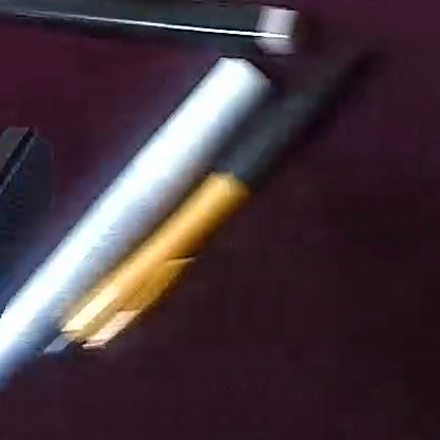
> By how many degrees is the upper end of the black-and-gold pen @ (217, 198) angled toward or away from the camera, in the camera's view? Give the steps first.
Ends: upper (355, 44); lower (74, 345)
Axis, lower to upper (right, down, forward): (0.67, -0.73, -0.13)
Result: 7 degrees toward
